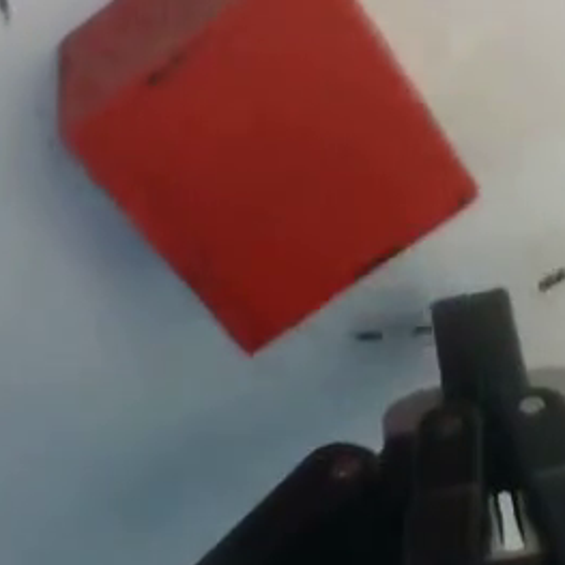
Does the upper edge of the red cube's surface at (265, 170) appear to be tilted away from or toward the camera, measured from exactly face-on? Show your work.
Normal (right, down, forward): x=0.14, y=0.48, z=-0.87
Result: toward the camera
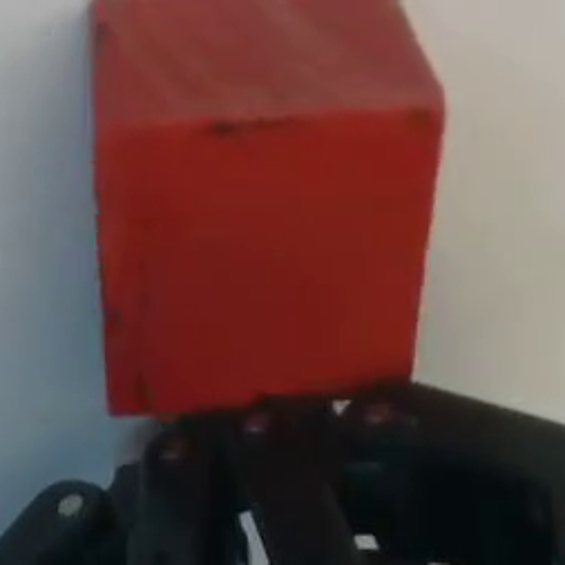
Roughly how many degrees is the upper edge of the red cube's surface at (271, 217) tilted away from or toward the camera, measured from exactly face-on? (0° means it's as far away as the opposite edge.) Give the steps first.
Normal (right, down, forward): x=0.13, y=0.50, z=-0.86
Result: 27° toward the camera
